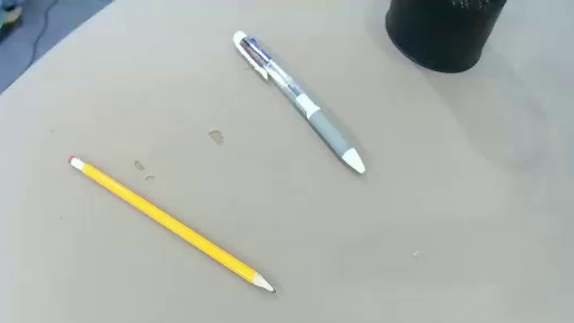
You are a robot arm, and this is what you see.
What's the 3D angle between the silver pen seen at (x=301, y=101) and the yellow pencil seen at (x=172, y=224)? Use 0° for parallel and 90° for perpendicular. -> 21°.
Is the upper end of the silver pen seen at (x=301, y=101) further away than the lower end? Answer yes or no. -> Yes.
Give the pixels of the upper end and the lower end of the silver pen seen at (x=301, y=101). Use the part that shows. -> (x=234, y=34) and (x=363, y=172)
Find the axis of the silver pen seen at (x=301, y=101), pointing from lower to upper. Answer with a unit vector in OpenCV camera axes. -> x=-0.60, y=-0.73, z=0.32
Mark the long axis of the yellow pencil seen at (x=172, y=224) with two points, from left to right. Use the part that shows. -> (x=69, y=158) and (x=274, y=290)
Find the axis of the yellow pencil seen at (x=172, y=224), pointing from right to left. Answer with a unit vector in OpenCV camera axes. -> x=-0.85, y=-0.48, z=0.24
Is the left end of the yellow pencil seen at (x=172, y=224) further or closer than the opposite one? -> Further.
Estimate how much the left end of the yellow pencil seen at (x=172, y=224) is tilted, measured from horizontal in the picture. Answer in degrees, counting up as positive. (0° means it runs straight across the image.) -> 33
